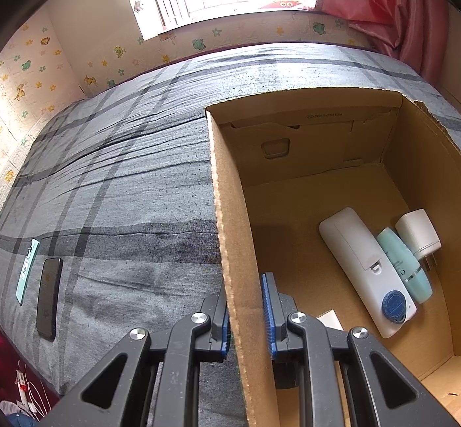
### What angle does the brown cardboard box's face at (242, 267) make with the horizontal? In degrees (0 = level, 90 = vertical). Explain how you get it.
Normal (right, down, forward): (0.90, -0.32, -0.29)
Up: (-0.20, -0.54, -0.82)
Result: 77°

